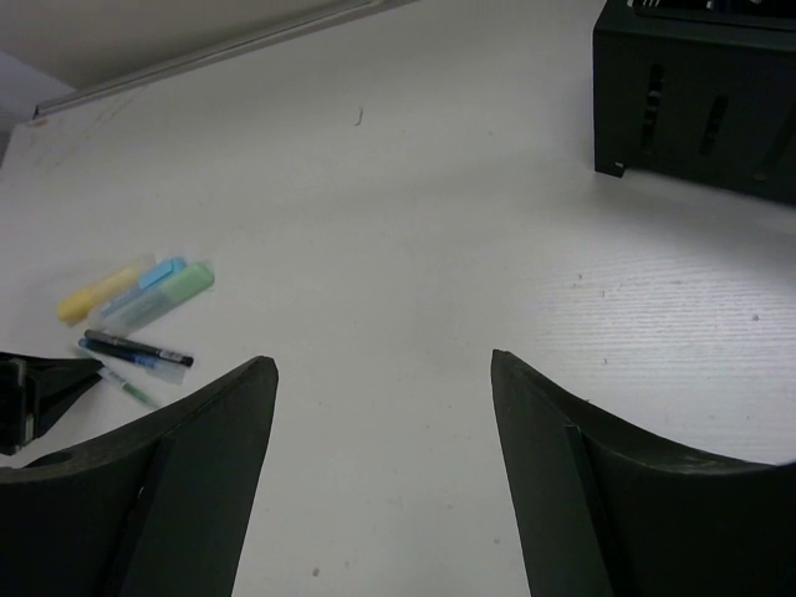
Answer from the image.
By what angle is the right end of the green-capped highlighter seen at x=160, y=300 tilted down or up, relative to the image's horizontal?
31 degrees up

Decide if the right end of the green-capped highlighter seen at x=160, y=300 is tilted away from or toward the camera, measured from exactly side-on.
Toward the camera

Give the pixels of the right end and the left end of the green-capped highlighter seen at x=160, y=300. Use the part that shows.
x=212, y=269 and x=103, y=334

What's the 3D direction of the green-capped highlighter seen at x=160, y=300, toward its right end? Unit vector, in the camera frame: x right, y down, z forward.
[0.87, -0.45, -0.22]

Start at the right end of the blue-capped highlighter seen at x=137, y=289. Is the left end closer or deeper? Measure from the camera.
Deeper

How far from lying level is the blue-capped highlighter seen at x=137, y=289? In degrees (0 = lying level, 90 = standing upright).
3 degrees

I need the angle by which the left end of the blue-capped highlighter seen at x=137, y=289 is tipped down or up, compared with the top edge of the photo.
35 degrees down

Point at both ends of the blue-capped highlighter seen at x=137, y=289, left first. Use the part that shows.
x=87, y=323 and x=183, y=257

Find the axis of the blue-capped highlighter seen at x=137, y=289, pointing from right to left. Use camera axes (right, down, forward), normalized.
[-0.84, 0.48, 0.23]

